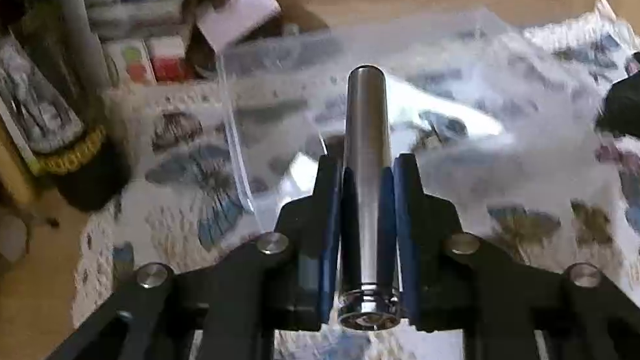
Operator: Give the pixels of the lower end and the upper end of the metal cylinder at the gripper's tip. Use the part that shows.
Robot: x=367, y=329 and x=368, y=65
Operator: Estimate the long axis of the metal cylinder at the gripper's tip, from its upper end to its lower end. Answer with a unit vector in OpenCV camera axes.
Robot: [-0.08, 0.89, -0.46]
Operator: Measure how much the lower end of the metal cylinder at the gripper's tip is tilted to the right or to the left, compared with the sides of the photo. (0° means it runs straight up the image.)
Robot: 0°
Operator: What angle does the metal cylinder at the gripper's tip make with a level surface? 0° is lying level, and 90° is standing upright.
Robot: 13°
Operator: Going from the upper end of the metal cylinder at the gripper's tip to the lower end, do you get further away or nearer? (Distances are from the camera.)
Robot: nearer
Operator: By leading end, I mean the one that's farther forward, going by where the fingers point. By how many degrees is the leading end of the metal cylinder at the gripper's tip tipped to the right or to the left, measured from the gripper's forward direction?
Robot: to the right by 1°
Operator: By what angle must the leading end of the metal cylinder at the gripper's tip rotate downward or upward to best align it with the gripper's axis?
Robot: turn it downward by 31°
